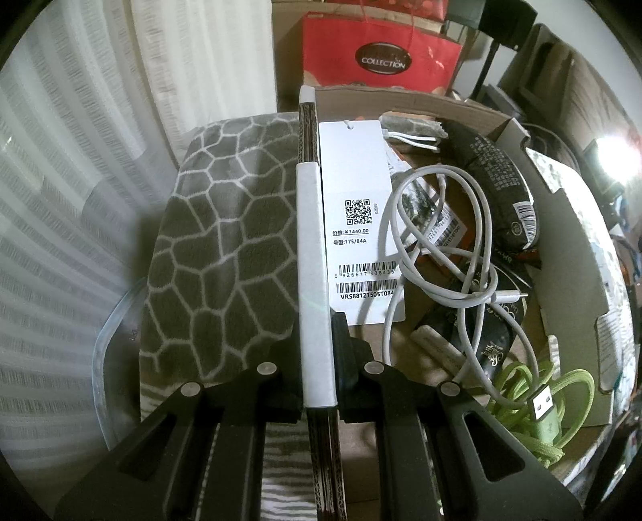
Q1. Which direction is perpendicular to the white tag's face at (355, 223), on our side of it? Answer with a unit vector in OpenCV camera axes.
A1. [-0.12, -0.12, -0.99]

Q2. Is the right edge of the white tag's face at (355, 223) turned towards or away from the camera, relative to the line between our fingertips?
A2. Towards the camera

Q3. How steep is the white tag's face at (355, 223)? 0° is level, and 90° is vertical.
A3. 18°

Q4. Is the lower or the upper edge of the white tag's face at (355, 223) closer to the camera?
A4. The lower edge

